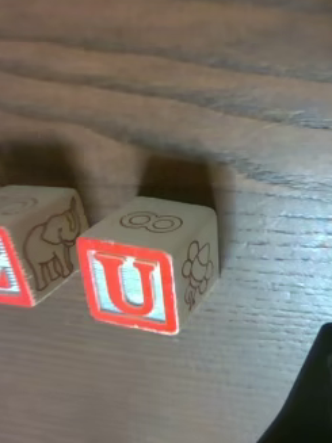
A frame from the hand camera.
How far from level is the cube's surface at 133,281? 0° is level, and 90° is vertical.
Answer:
2°.
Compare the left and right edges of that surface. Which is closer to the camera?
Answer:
Right.
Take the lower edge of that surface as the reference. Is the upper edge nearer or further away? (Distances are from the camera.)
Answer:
Nearer.
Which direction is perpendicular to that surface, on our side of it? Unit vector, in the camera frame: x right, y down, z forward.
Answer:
[-0.48, 0.41, -0.77]
